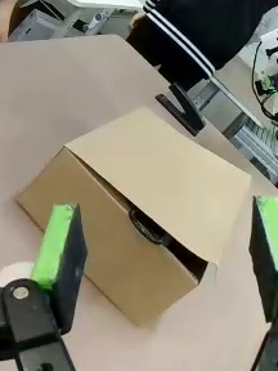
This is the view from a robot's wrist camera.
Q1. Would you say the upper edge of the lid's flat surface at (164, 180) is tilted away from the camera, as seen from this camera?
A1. Yes

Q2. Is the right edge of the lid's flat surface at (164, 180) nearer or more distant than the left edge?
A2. More distant

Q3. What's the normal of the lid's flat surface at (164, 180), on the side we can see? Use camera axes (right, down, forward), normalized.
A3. [0.61, -0.66, -0.44]

